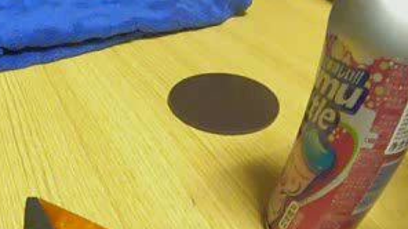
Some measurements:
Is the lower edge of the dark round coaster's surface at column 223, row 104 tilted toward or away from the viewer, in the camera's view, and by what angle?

54 degrees toward

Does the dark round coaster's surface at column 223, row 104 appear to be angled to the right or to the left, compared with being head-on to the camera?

Right

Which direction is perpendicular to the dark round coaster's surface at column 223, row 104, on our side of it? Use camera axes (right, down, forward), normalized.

(0.11, -0.79, -0.61)

